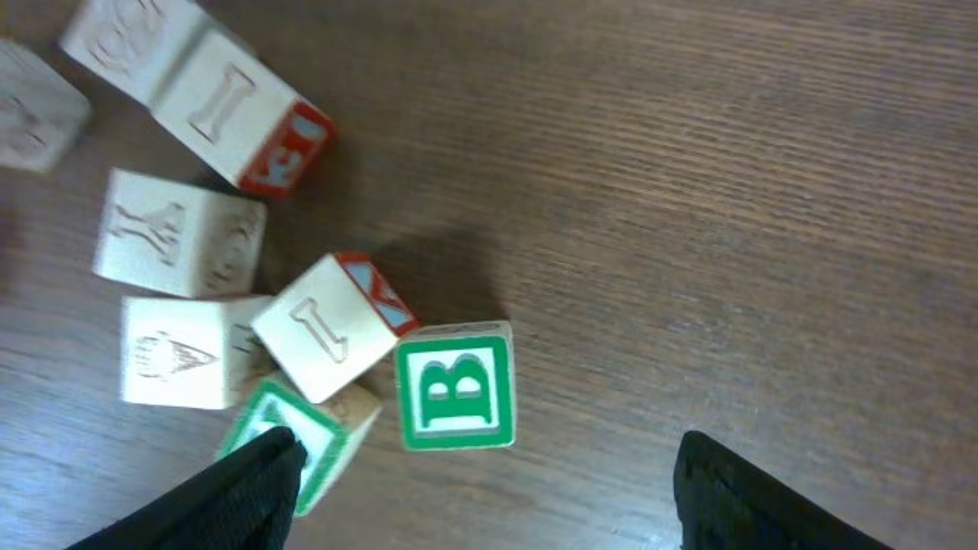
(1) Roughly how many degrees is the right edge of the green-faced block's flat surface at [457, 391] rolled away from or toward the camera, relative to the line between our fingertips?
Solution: Toward by 4°
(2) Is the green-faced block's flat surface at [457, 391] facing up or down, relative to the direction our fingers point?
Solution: Up
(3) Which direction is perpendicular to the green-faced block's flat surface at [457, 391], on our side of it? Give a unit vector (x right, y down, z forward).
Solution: [-0.07, 0.07, -1.00]
